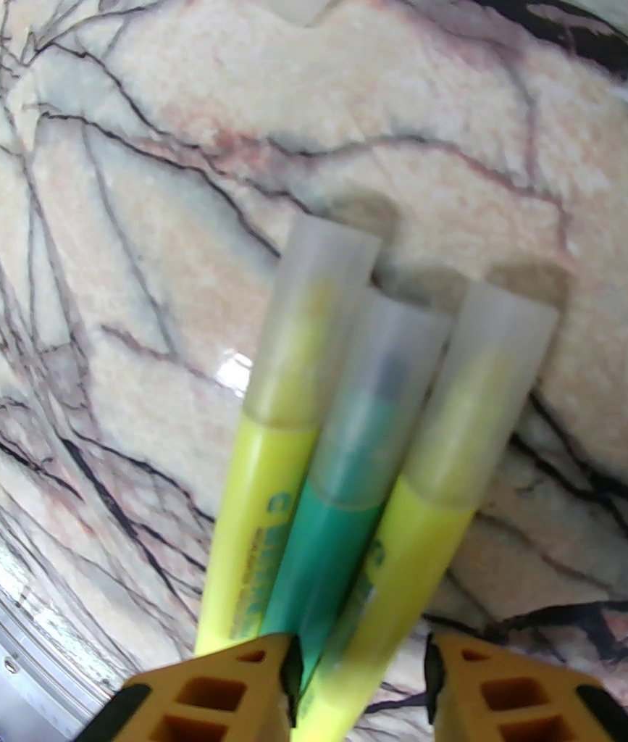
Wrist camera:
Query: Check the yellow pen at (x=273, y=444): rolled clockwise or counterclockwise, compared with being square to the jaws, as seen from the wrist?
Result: clockwise
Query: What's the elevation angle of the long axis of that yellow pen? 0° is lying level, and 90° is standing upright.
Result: 2°
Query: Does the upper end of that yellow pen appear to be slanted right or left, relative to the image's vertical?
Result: right
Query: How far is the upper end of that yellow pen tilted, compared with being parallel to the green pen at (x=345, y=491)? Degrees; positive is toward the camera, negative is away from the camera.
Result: 0
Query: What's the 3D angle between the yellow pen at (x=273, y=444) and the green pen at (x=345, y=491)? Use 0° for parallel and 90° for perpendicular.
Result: 1°
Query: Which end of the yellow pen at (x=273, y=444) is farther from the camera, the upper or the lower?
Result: lower
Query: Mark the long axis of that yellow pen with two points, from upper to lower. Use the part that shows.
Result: (x=335, y=223) and (x=223, y=662)
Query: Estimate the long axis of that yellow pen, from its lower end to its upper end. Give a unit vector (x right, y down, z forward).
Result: (0.27, -0.93, -0.27)
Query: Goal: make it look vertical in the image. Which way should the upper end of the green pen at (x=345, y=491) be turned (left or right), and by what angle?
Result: turn it 19° left
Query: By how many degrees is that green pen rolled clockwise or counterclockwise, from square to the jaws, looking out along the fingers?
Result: 19° clockwise
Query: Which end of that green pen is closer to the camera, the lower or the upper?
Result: upper
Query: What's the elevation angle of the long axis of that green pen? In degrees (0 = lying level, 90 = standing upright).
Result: 2°
